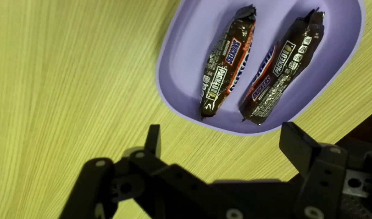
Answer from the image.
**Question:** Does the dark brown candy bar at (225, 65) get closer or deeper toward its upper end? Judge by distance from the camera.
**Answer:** closer

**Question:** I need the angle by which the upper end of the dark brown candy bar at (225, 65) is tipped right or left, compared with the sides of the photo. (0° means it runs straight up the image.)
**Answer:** right by 23 deg

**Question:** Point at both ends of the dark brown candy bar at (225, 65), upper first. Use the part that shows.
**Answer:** (251, 5) and (202, 119)

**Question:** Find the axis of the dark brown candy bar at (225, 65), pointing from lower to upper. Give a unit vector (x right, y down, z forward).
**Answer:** (0.27, -0.77, -0.58)

